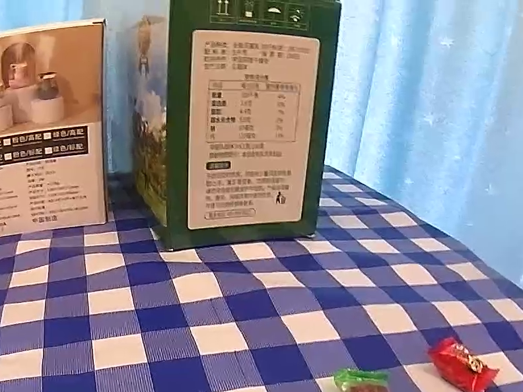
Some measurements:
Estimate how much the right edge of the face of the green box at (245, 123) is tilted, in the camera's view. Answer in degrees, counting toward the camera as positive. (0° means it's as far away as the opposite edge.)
-21
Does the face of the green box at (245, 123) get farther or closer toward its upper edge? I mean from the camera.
closer
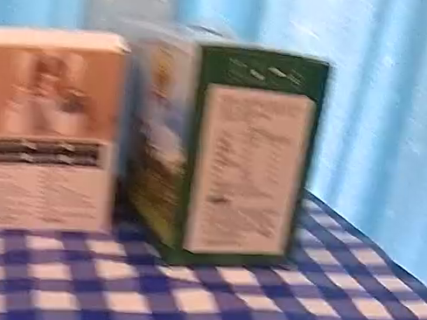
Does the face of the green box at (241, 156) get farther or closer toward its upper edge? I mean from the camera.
closer
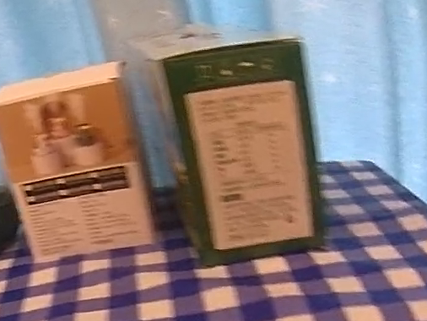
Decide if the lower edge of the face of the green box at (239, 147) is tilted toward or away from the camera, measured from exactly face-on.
away
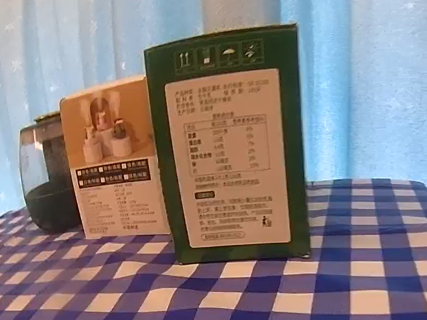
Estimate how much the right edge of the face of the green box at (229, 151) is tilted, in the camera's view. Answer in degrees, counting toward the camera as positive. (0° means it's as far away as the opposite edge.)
12
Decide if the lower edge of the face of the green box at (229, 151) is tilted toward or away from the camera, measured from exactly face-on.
away
